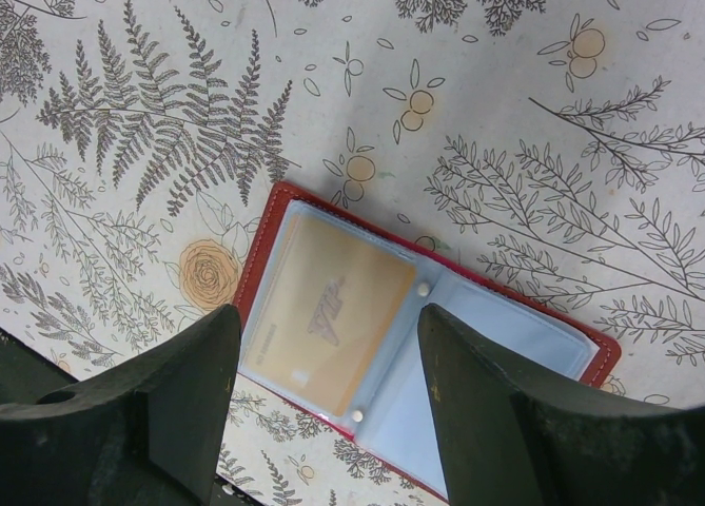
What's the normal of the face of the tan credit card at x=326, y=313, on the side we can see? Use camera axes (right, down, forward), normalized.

(-0.25, 0.24, -0.94)

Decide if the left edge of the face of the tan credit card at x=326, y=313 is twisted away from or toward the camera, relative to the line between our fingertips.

away from the camera

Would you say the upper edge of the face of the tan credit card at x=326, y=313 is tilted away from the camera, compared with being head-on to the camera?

no

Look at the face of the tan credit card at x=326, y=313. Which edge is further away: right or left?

the left edge

